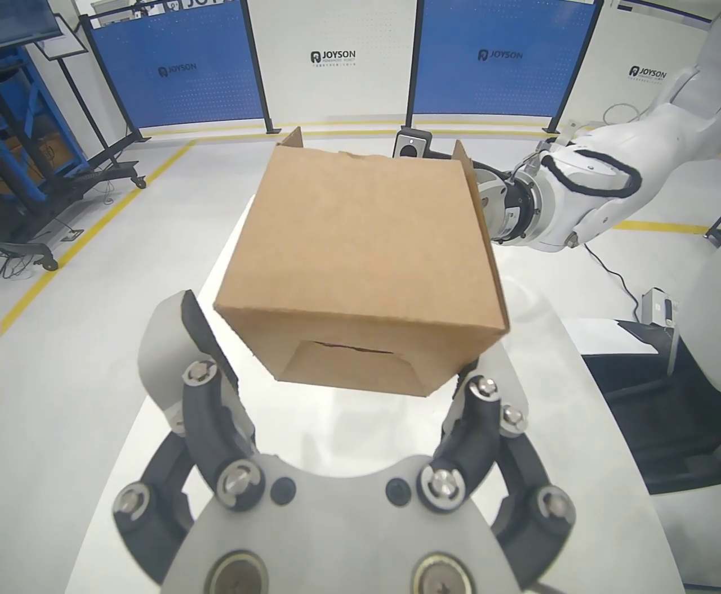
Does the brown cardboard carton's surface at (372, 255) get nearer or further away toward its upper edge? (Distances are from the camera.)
further away
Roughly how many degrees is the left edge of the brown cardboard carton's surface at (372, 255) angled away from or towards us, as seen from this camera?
7° towards us
